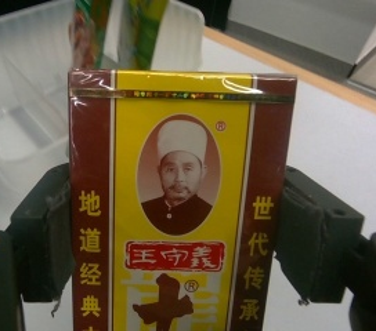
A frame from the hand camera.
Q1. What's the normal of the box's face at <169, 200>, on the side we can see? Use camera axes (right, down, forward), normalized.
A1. (0.14, 0.21, -0.97)

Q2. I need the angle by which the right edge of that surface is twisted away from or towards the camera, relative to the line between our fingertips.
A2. 0 degrees

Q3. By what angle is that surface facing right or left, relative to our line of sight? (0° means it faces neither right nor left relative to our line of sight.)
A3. 5 degrees right

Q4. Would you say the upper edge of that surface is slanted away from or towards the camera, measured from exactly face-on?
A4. Towards

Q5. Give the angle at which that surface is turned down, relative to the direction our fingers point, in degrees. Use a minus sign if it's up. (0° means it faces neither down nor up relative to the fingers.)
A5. -6

